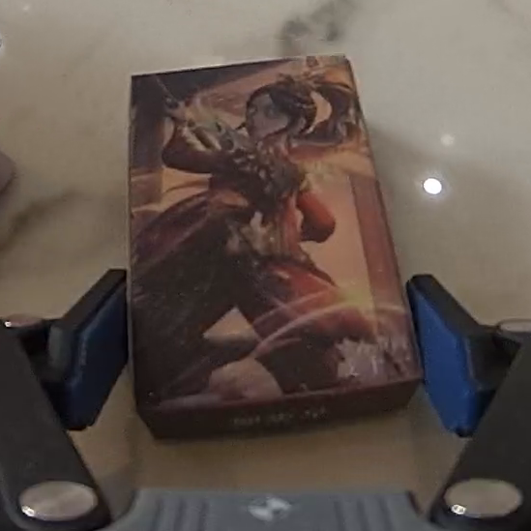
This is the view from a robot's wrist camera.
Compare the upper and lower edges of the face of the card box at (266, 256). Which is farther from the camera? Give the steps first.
Normal (right, down, forward): (-0.02, -0.47, -0.88)
Result: upper
